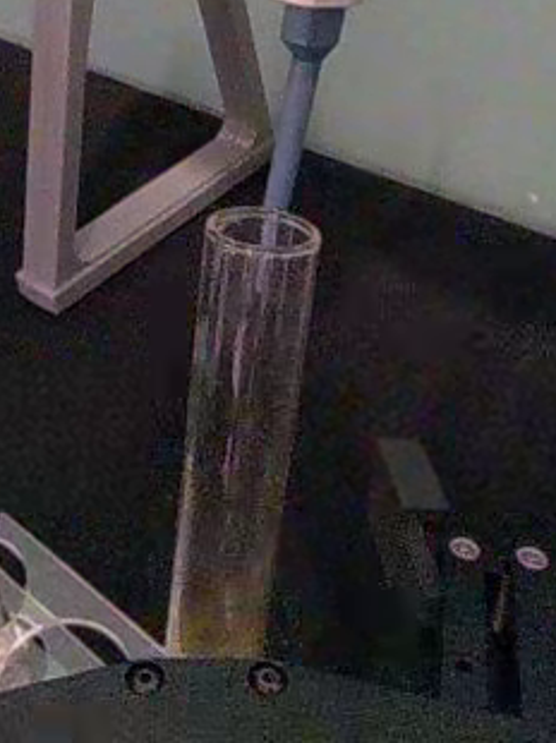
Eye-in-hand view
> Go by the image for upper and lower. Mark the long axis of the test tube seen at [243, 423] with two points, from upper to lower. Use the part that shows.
[270, 208] and [213, 660]
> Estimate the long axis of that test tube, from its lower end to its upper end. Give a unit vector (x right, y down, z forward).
x=0.13, y=-0.84, z=-0.53
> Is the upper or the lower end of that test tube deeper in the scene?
lower
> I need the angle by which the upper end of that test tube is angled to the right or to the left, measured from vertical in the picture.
right by 7 deg
